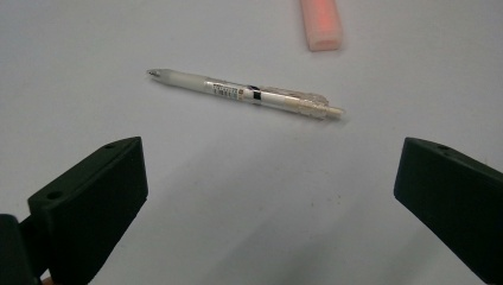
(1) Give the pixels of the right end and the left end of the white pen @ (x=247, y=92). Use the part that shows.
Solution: (x=343, y=111) and (x=147, y=74)
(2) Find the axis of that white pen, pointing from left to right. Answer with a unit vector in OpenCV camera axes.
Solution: x=0.94, y=0.23, z=-0.25
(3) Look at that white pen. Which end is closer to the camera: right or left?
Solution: The right end
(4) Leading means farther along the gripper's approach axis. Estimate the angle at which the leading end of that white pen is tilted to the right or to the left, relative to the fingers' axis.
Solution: To the left by 72°
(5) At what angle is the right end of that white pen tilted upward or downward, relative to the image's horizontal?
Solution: Downward by 11°
